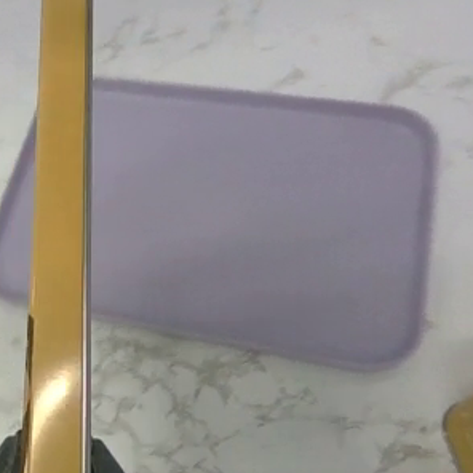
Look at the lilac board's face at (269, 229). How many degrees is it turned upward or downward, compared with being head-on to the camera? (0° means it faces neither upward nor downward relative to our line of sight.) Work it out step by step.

Normal (right, down, forward): (0.09, -0.56, -0.82)
Result: 35 degrees upward.

